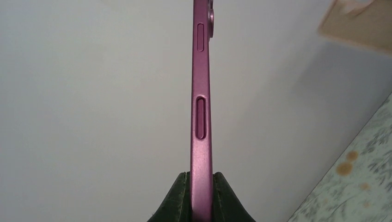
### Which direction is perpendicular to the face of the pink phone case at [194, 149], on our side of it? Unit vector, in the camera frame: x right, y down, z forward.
x=0.00, y=-0.38, z=-0.93

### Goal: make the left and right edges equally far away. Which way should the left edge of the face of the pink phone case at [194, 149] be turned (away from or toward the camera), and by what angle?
0 degrees

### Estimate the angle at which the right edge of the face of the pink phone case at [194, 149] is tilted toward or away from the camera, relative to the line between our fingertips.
2 degrees away

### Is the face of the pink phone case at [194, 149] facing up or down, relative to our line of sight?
up

